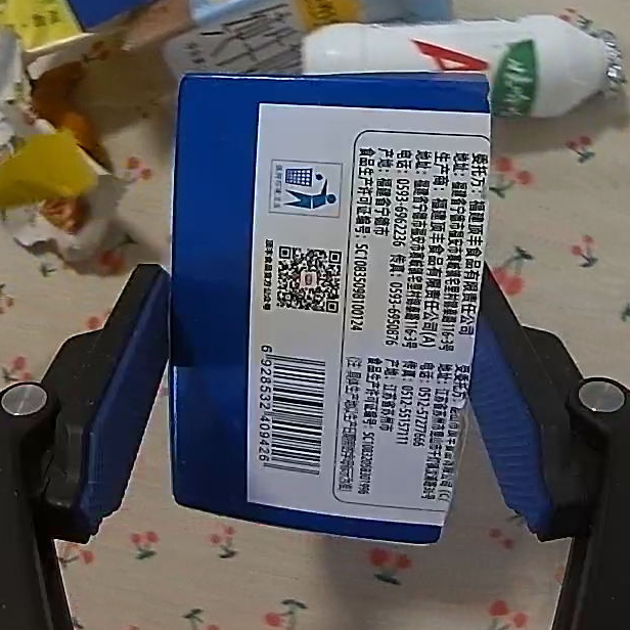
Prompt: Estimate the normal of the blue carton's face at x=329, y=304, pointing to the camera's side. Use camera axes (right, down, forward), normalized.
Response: (-0.27, 0.26, -0.93)

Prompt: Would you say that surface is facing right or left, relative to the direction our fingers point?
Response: left

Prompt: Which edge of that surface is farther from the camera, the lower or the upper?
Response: lower

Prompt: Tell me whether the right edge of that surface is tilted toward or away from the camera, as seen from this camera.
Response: toward

